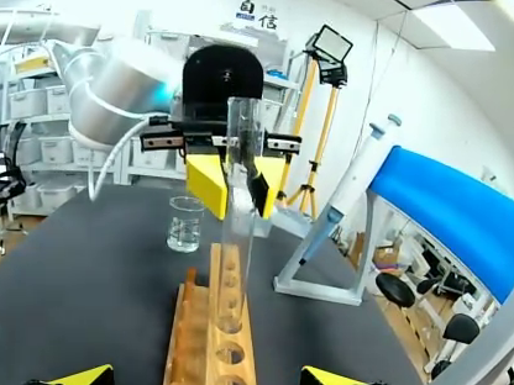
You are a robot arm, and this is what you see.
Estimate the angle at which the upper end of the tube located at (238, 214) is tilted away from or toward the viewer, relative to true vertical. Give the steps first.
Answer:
Ends: upper (244, 98); lower (228, 332)
Axis, lower to upper (right, down, forward): [0.09, -0.96, -0.25]
Up: [0.23, -0.94, -0.25]
Result: 0 deg
